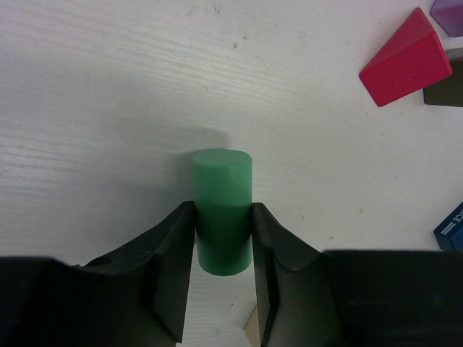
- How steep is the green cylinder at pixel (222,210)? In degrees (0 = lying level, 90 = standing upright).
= 3 degrees
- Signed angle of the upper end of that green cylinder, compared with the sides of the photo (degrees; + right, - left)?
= -3
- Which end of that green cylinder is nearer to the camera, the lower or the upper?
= upper
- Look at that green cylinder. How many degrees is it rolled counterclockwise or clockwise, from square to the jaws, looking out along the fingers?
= counterclockwise by 2 degrees
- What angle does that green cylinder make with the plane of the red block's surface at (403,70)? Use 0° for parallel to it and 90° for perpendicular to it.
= 26 degrees
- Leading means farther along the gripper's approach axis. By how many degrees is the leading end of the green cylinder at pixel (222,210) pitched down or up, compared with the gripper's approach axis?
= up by 62 degrees
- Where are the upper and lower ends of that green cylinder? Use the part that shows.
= (219,149) and (225,275)
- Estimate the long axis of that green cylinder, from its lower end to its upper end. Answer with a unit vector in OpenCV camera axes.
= x=-0.03, y=-0.94, z=-0.34
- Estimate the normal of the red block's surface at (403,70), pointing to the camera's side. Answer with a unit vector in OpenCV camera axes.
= x=-0.25, y=0.71, z=-0.66
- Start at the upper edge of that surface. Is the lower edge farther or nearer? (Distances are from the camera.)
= farther
